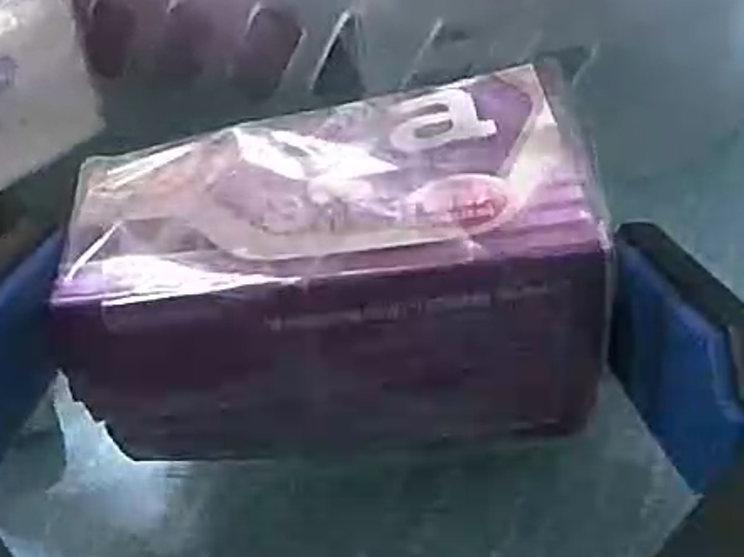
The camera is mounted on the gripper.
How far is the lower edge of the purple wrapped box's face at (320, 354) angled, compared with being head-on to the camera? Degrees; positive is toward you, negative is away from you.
-39
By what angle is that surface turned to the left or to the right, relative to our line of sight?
0 degrees.
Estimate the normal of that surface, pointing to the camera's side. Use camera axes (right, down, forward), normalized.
[0.03, 0.58, -0.81]
